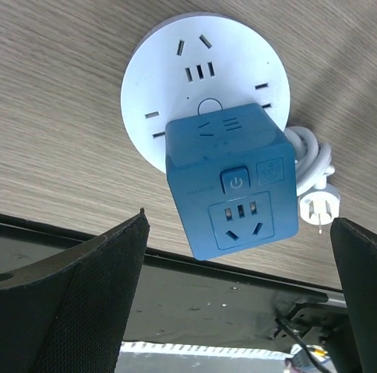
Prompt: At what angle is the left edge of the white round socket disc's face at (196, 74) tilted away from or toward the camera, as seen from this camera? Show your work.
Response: Normal (right, down, forward): (0.07, 0.52, -0.85)
Result: 5 degrees toward the camera.

